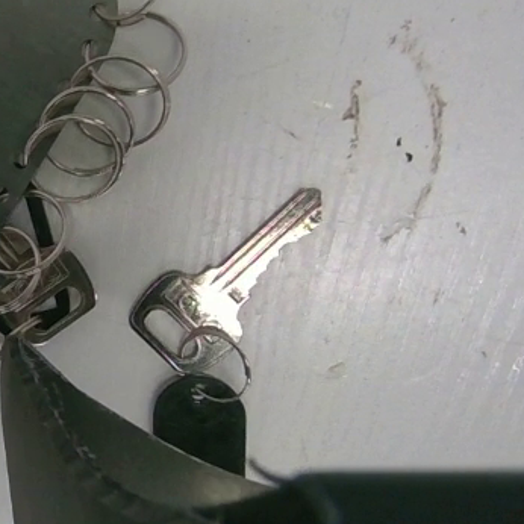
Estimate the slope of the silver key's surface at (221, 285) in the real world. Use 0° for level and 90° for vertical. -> 1°
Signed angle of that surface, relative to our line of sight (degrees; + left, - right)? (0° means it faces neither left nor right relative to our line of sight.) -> -8
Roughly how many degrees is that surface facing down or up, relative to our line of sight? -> 8° down
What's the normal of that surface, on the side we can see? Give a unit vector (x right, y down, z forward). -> x=0.19, y=0.11, z=-0.98
